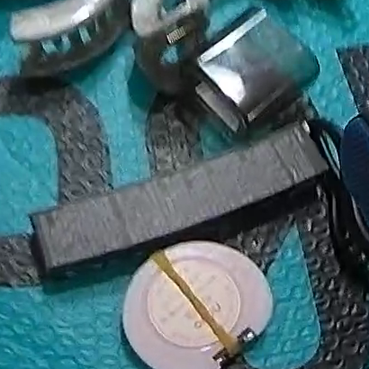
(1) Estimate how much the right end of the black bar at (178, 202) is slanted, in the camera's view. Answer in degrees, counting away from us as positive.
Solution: 13
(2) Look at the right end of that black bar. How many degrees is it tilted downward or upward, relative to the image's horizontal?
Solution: upward by 20°
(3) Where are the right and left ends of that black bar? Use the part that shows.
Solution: (318, 145) and (34, 247)
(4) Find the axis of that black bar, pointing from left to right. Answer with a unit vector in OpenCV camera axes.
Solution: x=0.91, y=-0.33, z=0.23
